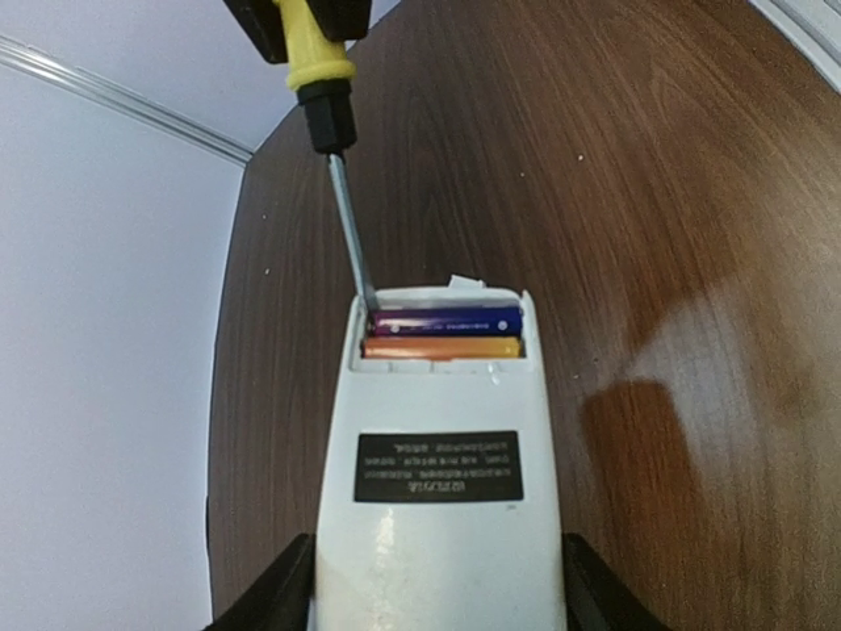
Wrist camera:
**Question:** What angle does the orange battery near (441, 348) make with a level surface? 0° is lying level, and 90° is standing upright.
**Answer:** 41°

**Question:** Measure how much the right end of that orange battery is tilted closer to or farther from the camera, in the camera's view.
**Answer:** 0°

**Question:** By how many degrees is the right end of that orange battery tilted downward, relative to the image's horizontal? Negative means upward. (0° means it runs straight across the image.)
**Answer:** 0

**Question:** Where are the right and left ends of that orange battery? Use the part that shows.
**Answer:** (519, 349) and (363, 347)

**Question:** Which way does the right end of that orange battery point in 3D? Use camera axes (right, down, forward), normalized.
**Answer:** x=1.00, y=0.01, z=-0.05

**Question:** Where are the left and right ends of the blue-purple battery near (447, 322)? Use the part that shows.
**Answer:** (373, 324) and (521, 320)

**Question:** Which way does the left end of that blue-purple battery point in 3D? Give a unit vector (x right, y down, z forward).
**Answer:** x=-1.00, y=0.03, z=0.07

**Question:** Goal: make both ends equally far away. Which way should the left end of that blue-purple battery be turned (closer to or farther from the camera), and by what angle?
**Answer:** Turn it 1° closer to the camera

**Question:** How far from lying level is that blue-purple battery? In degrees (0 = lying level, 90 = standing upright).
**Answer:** 40°

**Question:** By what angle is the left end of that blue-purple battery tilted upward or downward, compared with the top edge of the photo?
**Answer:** 2° down

